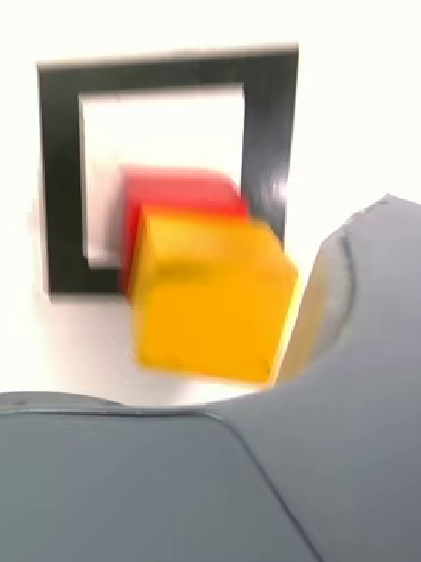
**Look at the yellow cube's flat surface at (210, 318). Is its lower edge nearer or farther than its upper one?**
farther

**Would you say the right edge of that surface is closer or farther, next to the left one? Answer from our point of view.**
farther

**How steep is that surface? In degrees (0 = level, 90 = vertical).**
1 degree

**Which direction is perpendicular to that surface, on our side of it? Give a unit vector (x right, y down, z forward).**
(0.14, 0.42, -0.90)

